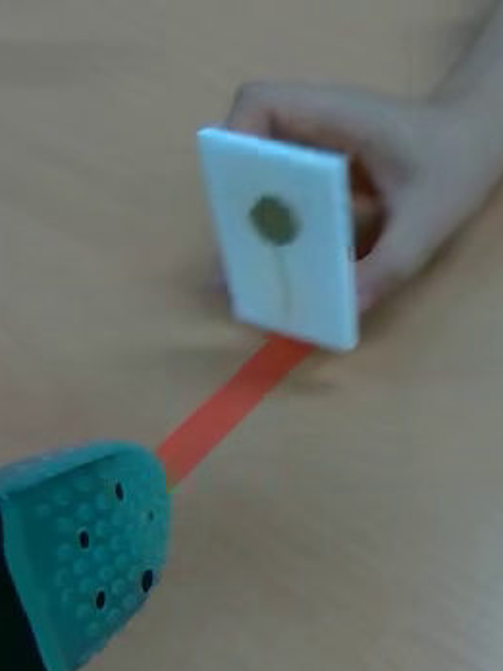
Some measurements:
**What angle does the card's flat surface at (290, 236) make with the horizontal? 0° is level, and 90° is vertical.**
73 degrees

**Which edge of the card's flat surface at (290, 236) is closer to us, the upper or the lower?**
the upper edge

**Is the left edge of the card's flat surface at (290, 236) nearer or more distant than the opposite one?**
more distant

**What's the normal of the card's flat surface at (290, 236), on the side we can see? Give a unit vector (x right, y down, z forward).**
x=-0.53, y=0.50, z=-0.68

